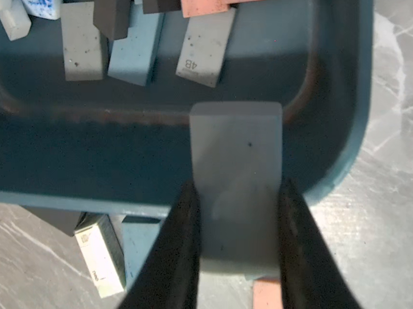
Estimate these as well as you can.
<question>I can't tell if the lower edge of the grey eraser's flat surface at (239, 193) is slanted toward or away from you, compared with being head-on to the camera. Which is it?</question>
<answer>away from me</answer>
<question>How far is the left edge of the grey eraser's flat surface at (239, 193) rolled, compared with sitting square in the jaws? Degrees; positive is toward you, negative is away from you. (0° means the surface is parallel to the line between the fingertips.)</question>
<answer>-2</answer>
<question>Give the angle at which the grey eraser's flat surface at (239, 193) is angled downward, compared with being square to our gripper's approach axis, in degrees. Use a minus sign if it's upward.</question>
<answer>-35</answer>
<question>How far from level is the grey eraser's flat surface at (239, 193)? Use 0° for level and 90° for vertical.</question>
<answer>12 degrees</answer>
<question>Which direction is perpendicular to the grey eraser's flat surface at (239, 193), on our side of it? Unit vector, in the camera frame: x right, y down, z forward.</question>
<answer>x=-0.13, y=0.23, z=-0.96</answer>
